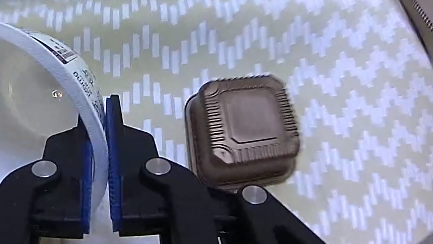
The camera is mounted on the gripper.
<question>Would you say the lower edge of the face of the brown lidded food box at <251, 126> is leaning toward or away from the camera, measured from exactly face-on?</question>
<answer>toward the camera</answer>
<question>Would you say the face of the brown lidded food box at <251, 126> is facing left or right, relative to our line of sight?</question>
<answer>right</answer>
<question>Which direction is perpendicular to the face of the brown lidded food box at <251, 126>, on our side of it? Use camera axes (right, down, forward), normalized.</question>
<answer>x=0.19, y=-0.44, z=-0.88</answer>
